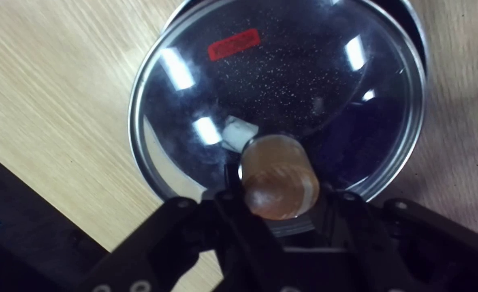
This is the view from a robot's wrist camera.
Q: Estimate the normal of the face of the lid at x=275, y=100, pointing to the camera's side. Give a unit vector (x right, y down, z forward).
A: [0.04, 0.39, -0.92]
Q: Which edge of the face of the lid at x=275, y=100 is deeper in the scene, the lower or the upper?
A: the lower edge
